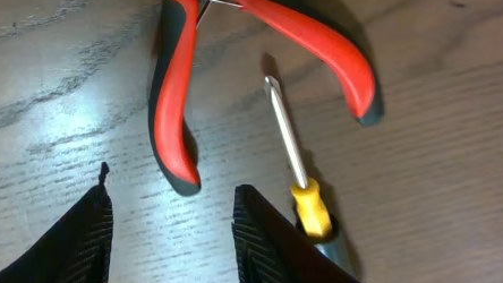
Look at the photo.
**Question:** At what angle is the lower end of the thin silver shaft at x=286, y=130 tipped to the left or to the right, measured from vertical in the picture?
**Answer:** To the right by 18 degrees.

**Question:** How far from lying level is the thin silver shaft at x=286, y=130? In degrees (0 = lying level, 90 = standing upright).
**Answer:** 10 degrees.

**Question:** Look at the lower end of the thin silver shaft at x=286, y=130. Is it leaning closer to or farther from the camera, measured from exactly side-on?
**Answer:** Farther from the camera.

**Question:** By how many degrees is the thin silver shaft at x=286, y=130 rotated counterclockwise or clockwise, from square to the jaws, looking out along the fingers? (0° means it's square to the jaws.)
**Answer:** Counterclockwise by 22 degrees.

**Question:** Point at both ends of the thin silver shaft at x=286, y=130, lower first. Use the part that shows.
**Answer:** x=305, y=188 and x=268, y=75

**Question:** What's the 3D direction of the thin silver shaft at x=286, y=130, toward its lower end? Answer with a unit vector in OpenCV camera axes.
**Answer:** [0.28, 0.84, 0.46]

